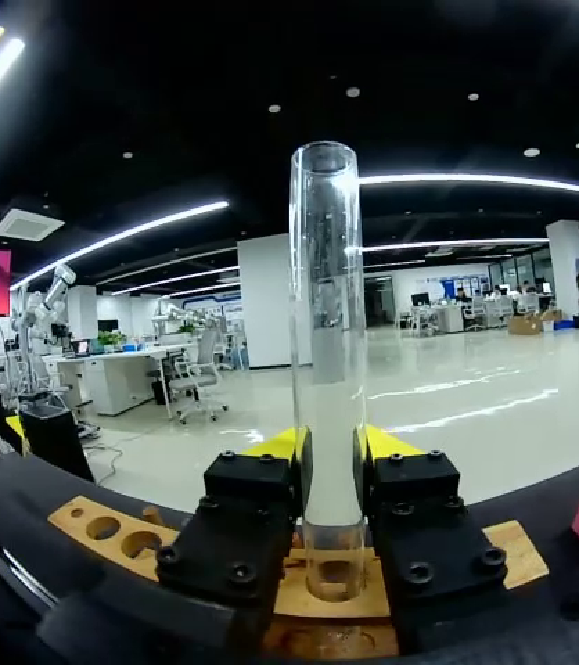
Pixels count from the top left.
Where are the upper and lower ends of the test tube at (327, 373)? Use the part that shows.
(324, 141) and (336, 600)
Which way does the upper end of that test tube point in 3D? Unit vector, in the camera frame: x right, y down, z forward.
x=-0.01, y=-1.00, z=0.06
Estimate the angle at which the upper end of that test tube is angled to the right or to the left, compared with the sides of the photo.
1° to the left
